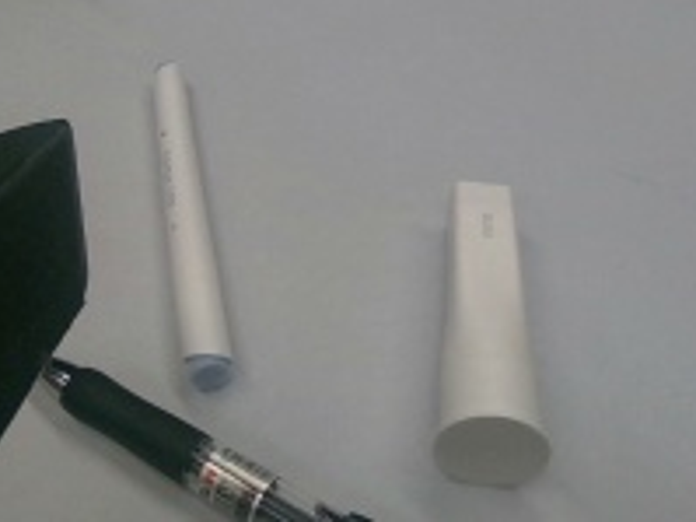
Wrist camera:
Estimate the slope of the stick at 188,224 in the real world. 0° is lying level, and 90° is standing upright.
0 degrees

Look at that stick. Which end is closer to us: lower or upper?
The lower end

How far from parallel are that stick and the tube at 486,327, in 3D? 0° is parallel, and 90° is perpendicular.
22 degrees

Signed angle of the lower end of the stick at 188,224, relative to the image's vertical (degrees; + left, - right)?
-7

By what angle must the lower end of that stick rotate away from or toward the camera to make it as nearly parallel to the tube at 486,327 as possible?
Turn it 3 degrees away from the camera

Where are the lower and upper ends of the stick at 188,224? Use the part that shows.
209,392 and 167,64

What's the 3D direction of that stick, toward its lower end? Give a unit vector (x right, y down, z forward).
x=0.25, y=0.70, z=-0.66

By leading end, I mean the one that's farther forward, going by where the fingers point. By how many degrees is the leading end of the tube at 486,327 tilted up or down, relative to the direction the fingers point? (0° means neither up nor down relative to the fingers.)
14 degrees up

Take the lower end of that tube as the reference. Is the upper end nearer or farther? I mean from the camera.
Farther

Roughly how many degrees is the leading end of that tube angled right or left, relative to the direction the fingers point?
8 degrees right

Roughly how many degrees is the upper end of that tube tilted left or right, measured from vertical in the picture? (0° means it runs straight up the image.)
2 degrees left

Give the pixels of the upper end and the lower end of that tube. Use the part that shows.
481,183 and 491,488

